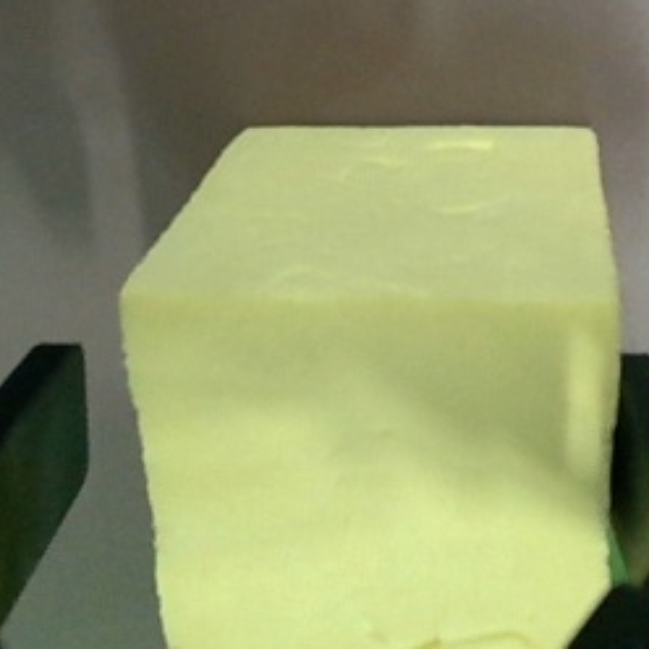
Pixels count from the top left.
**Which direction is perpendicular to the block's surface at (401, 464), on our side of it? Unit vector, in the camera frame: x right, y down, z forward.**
x=-0.12, y=0.50, z=-0.86

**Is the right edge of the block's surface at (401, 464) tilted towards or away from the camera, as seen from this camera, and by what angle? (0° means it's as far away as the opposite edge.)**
towards the camera by 3 degrees

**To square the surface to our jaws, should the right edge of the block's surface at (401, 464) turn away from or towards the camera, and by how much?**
turn it away from the camera by 2 degrees

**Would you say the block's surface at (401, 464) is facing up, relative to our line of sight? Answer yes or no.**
no

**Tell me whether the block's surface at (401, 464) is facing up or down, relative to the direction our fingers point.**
down

